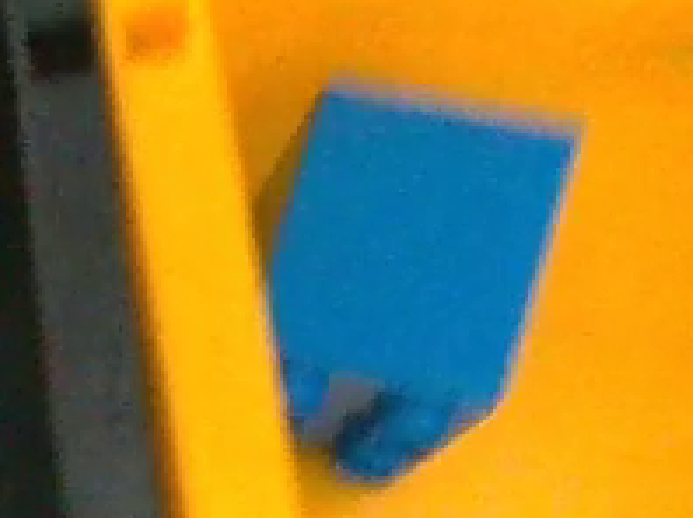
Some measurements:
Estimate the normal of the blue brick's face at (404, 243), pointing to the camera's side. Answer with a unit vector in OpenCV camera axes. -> (0.29, -0.37, -0.88)
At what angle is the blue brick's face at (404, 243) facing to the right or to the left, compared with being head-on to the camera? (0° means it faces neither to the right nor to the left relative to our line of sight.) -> Right by 20°.
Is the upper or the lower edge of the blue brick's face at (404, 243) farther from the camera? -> Upper.
